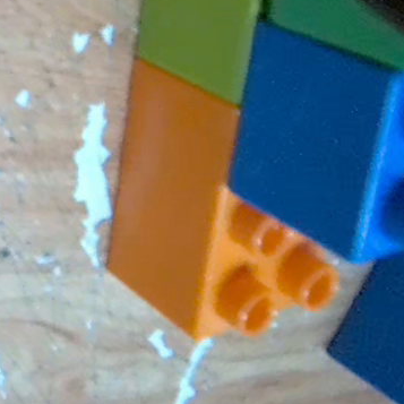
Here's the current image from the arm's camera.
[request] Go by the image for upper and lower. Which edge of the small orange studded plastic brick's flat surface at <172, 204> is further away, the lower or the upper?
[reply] lower
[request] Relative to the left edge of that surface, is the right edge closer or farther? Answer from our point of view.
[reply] closer
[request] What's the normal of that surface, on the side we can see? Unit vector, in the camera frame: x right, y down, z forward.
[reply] [-0.66, 0.25, -0.71]
